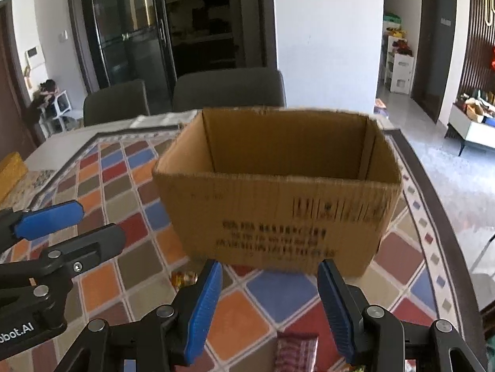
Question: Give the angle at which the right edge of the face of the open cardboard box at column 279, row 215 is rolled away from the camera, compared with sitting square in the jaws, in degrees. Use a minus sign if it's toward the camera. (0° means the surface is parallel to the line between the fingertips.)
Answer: -9

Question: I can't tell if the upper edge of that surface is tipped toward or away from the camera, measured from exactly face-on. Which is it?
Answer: toward

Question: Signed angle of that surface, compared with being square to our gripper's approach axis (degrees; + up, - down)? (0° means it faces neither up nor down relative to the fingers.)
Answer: -30

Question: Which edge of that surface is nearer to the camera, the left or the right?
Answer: right

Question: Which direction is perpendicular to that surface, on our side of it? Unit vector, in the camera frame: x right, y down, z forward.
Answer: x=-0.22, y=0.65, z=-0.73

